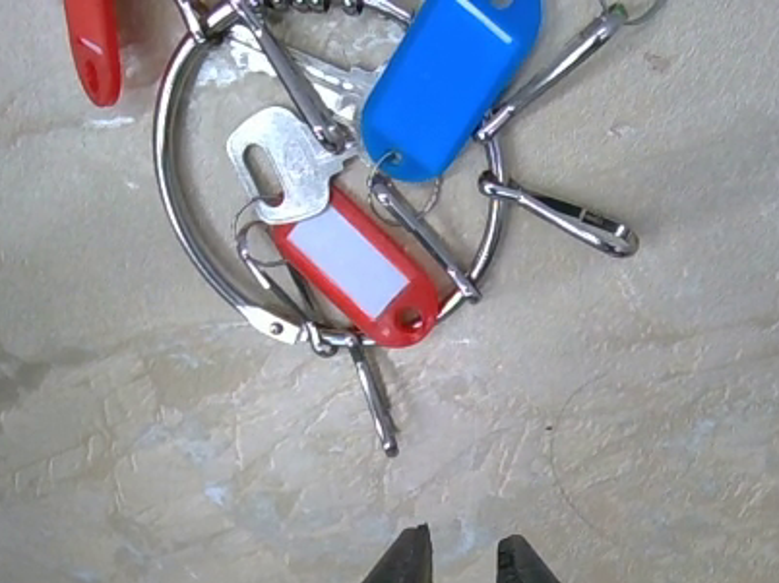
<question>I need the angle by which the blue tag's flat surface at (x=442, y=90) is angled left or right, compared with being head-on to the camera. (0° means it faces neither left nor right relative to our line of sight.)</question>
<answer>left by 9°</answer>
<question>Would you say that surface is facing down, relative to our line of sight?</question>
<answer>yes</answer>
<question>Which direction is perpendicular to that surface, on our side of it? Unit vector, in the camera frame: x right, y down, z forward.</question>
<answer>[-0.21, 0.37, -0.90]</answer>
